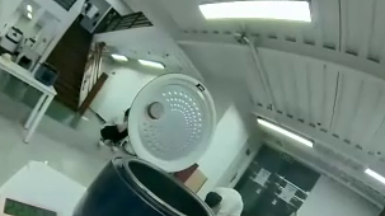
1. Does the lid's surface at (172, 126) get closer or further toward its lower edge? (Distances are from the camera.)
Further
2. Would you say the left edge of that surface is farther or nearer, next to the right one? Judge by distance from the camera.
Nearer
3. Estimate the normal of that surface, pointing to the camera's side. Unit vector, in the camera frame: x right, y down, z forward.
x=0.55, y=0.10, z=-0.83
